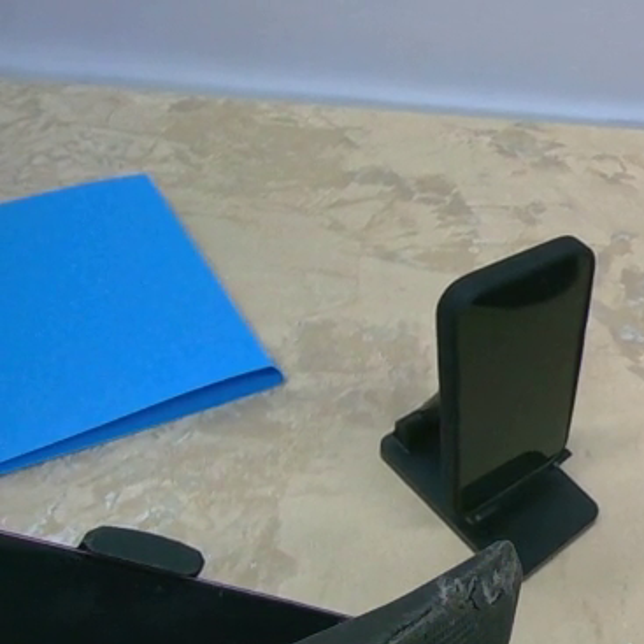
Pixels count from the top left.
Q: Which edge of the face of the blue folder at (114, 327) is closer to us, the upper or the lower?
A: The lower edge.
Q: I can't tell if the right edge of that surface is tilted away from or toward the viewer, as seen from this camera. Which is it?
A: Toward the viewer.
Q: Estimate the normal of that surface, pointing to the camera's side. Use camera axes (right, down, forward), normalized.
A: [-0.11, -0.61, -0.78]
